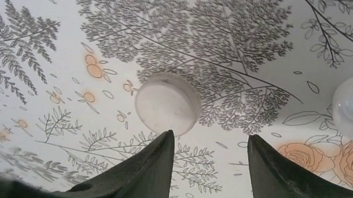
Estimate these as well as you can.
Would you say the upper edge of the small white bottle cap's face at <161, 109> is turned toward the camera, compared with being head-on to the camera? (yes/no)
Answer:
yes
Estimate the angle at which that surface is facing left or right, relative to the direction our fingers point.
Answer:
15 deg left
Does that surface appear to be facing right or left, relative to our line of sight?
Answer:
left
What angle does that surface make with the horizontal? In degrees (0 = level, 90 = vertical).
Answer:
2 deg
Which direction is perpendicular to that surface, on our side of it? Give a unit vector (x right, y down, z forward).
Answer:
(-0.37, 0.49, -0.79)
